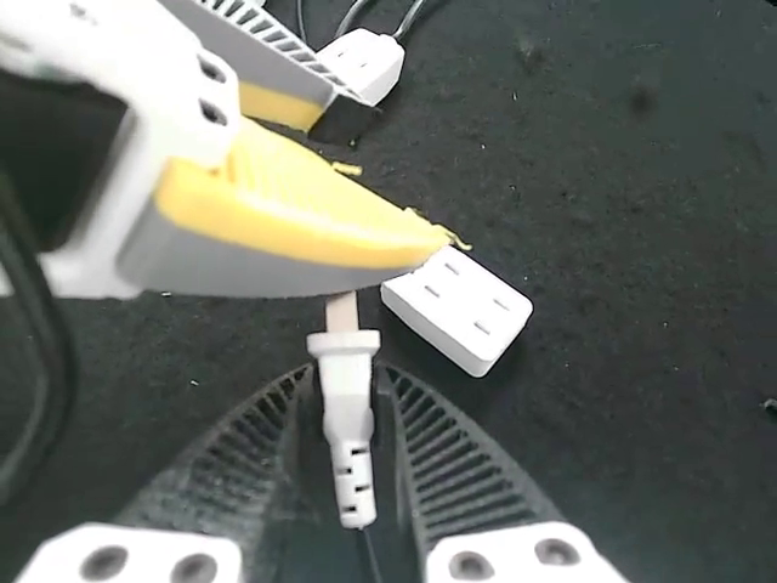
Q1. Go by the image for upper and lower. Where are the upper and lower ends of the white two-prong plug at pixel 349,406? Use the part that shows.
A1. 342,293 and 355,529

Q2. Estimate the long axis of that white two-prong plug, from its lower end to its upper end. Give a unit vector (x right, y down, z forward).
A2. [-0.05, -0.99, -0.12]

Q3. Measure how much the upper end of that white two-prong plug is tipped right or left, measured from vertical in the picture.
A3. 3° left

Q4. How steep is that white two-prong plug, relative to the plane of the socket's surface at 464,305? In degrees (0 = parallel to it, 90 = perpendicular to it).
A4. 30°

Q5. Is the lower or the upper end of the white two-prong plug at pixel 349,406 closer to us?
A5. Upper

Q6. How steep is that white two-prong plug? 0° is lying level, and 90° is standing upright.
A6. 33°

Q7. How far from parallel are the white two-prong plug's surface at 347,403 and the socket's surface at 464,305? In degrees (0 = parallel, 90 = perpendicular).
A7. 31°

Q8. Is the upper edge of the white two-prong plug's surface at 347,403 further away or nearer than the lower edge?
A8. Nearer

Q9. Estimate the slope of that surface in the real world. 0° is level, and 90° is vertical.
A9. 34°

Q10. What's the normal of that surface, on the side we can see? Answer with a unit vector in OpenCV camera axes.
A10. [0.07, 0.13, -0.99]

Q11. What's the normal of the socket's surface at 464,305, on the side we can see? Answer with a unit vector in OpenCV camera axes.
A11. [0.06, -0.40, -0.92]

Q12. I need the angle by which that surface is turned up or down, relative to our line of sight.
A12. 22° up

